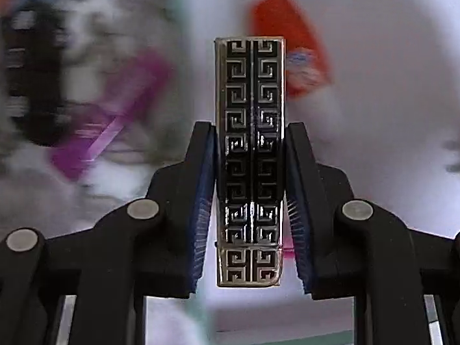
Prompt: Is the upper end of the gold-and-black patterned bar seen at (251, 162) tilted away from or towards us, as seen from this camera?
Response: towards us

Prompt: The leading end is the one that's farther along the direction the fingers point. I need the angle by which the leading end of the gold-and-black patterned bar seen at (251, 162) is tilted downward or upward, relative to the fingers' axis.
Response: 66 degrees upward

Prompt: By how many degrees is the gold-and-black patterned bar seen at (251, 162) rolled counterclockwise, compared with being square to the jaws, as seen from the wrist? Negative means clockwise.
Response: -1

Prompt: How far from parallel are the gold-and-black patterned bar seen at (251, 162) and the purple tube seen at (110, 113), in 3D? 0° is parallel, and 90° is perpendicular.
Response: 40 degrees

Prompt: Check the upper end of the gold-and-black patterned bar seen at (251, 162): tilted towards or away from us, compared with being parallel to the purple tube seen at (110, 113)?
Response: towards us

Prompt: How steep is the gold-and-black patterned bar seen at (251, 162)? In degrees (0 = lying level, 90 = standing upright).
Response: 13 degrees

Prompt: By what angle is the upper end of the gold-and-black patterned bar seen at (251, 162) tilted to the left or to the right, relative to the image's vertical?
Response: 1 degree to the right

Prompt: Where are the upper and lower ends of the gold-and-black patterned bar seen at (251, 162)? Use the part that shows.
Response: (253, 37) and (248, 286)

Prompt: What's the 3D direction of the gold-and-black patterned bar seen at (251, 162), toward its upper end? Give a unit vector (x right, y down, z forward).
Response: x=0.02, y=-0.98, z=-0.21

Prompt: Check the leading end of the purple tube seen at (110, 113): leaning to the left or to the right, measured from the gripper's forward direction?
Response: to the right

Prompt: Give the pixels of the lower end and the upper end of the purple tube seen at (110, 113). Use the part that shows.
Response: (60, 171) and (161, 56)

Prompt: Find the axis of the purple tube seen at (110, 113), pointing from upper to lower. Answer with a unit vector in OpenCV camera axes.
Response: x=-0.62, y=0.78, z=-0.06

